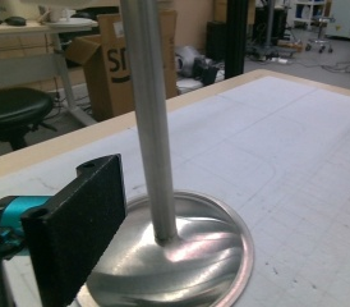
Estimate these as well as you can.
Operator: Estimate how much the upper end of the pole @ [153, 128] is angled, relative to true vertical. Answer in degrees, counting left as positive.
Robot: 1
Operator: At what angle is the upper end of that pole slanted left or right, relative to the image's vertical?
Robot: left by 6 degrees
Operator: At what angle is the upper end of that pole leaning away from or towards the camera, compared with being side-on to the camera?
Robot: towards by 30 degrees
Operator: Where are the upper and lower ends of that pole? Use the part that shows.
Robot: [140, 0] and [166, 244]
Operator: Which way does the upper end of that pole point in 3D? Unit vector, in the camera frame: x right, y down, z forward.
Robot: x=-0.06, y=-0.86, z=-0.51
